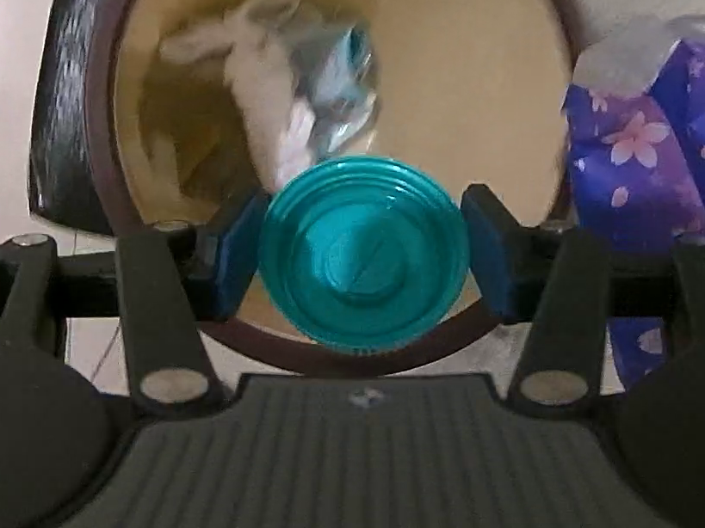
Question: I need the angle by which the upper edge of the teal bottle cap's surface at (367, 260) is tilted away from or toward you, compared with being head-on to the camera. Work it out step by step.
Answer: Normal (right, down, forward): (-0.01, 0.06, -1.00)
Result: Toward me by 3 degrees

